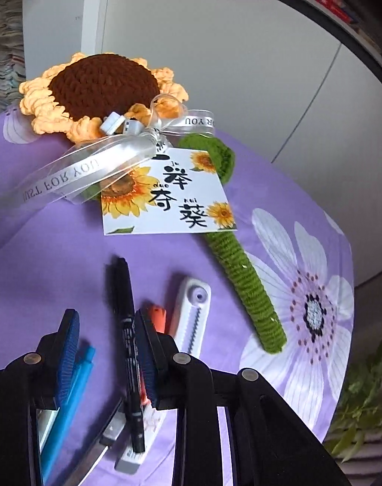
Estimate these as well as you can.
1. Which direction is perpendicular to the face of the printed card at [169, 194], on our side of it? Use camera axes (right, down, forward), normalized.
x=0.37, y=-0.38, z=-0.84
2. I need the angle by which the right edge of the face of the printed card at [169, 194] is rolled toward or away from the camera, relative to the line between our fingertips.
3° away
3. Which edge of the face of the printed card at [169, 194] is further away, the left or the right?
right
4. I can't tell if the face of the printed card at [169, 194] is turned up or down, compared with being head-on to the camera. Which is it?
up
